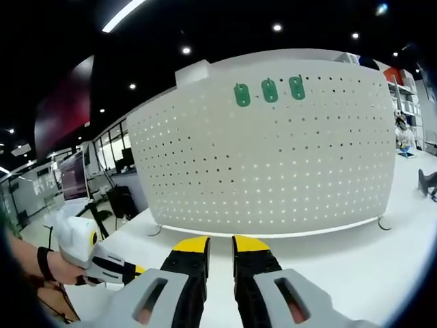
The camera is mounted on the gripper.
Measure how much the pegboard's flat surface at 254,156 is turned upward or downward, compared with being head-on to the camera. 12 deg down
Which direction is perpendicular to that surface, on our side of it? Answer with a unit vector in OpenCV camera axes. x=-0.34, y=0.26, z=-0.91
